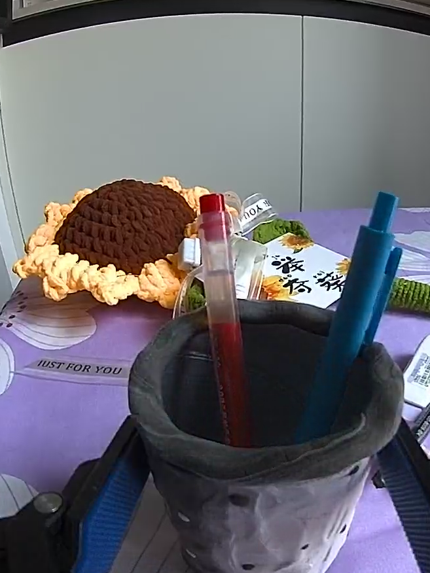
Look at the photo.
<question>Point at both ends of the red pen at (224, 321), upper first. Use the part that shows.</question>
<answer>(212, 195) and (239, 447)</answer>
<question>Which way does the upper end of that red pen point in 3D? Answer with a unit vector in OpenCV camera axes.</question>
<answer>x=-0.10, y=-0.99, z=0.02</answer>
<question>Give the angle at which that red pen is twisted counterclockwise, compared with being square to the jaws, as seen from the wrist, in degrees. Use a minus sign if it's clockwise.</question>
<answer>6</answer>
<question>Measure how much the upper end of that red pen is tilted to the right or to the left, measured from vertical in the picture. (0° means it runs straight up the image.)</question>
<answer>Left by 6 deg</answer>
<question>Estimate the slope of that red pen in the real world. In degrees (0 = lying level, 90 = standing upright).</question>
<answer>61 deg</answer>
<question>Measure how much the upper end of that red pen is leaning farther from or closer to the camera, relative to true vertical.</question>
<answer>Farther by 29 deg</answer>
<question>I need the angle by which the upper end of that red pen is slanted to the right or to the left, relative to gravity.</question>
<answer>Left by 2 deg</answer>
